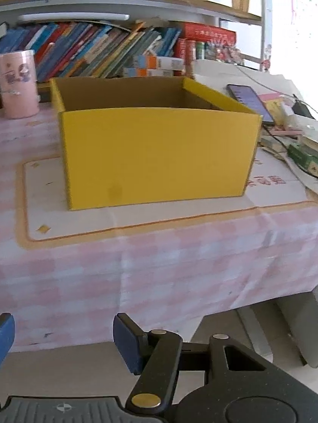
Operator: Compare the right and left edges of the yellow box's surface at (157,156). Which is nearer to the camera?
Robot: The left edge.
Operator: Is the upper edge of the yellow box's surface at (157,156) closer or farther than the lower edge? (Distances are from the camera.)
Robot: Closer.
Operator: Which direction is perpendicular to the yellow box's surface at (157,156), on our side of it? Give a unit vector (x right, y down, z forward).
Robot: (0.33, 0.60, -0.73)
